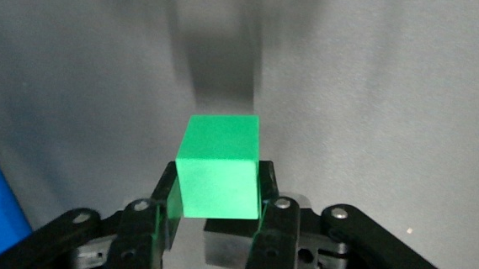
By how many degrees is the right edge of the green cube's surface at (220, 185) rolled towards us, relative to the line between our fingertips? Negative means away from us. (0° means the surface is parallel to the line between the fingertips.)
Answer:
3
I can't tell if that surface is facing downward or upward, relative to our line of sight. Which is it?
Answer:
Downward.
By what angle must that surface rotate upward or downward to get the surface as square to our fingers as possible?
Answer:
Turn it 14° upward.
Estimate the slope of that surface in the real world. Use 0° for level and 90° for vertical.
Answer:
9°.
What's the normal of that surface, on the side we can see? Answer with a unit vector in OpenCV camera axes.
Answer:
x=-0.06, y=0.50, z=-0.86
